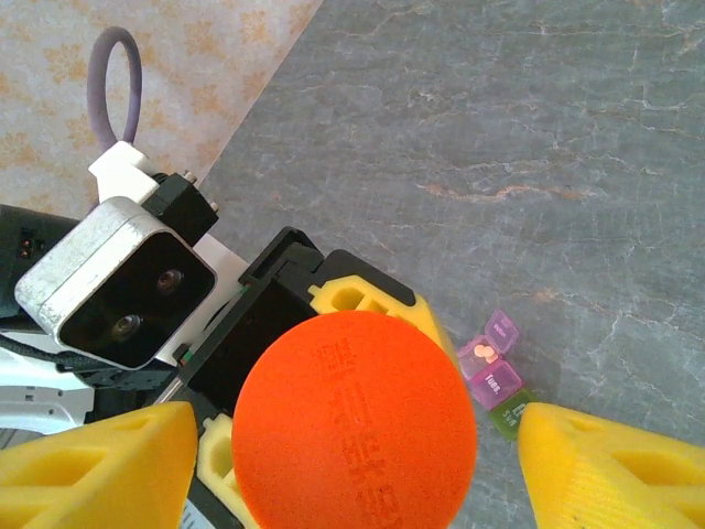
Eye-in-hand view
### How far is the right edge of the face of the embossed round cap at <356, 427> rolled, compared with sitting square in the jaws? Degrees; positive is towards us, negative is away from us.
2

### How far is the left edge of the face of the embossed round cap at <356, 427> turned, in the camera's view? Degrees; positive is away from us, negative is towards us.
2

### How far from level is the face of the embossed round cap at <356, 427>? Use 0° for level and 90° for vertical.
29 degrees

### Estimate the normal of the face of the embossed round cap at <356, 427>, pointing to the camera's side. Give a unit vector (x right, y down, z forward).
[-0.05, -0.39, -0.92]

